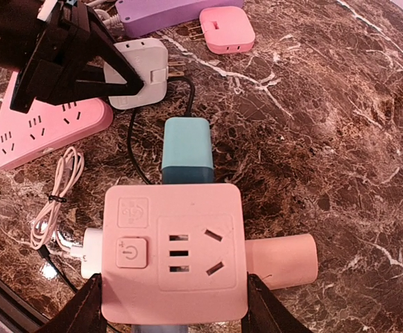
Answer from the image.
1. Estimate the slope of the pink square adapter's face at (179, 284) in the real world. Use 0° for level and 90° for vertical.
14°.
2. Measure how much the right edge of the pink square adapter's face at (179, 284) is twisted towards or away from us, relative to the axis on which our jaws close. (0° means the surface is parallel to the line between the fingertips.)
Away by 1°.
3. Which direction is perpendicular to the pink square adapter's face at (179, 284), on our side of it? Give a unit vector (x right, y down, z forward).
x=0.11, y=-0.42, z=-0.90
